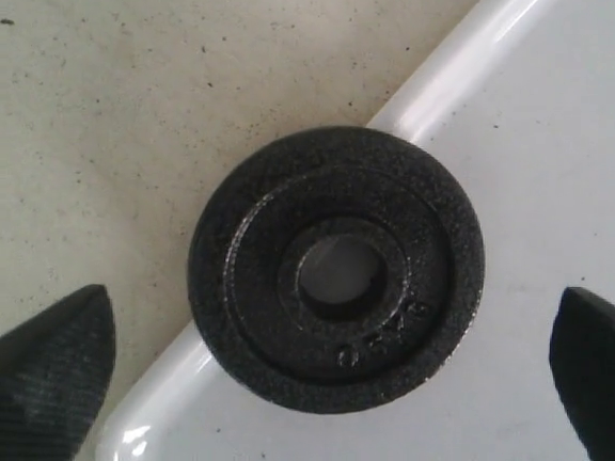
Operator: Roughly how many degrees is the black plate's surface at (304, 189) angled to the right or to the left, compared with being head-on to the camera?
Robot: 3° to the right
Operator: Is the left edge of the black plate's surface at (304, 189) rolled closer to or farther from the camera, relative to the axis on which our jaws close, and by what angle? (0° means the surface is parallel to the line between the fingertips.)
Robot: 6° closer to the camera
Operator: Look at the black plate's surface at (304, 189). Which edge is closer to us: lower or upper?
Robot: the upper edge
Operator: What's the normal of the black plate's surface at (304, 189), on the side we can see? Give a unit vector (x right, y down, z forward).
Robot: x=0.06, y=0.29, z=-0.95
